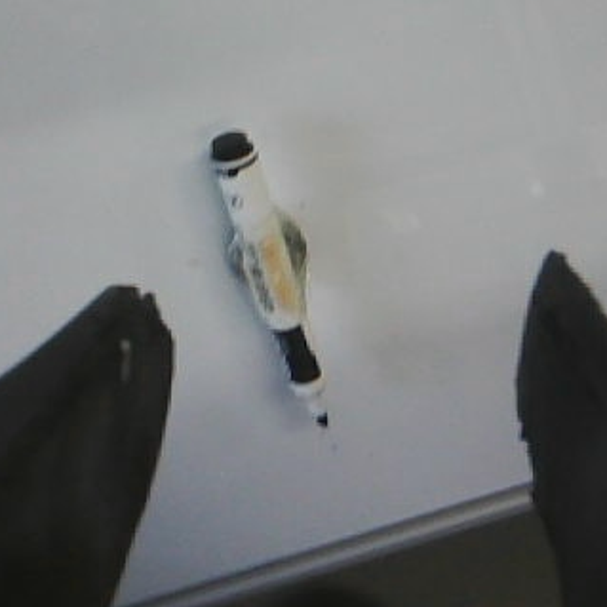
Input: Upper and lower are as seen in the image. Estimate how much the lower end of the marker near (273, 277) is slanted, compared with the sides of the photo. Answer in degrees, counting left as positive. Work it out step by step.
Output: Ends: lower (321, 428); upper (227, 132)
Result: -18
